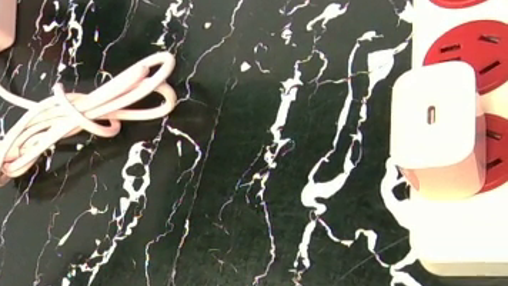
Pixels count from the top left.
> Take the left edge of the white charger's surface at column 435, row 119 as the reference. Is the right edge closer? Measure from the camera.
Yes
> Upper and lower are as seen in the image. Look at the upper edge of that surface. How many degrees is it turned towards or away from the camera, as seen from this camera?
22 degrees away
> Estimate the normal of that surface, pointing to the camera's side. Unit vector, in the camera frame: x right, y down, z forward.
(-0.37, -0.35, -0.86)
